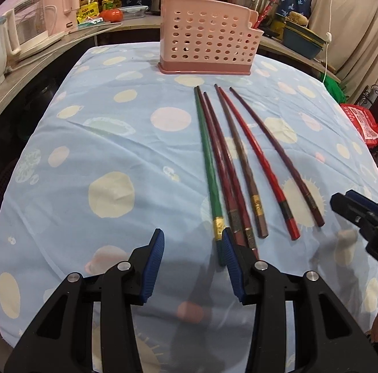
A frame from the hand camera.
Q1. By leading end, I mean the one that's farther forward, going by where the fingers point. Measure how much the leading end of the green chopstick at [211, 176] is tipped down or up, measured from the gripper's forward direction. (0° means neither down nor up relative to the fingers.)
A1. 46 deg up

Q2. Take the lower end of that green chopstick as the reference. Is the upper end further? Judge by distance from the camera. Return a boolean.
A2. true

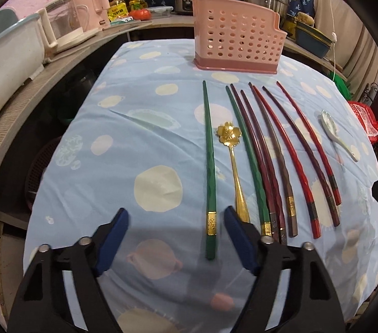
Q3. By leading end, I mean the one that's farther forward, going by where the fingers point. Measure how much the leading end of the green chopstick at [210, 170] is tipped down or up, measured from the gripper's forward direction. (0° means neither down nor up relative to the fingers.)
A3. 46 deg up

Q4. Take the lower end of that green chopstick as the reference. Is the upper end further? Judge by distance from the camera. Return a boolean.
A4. true

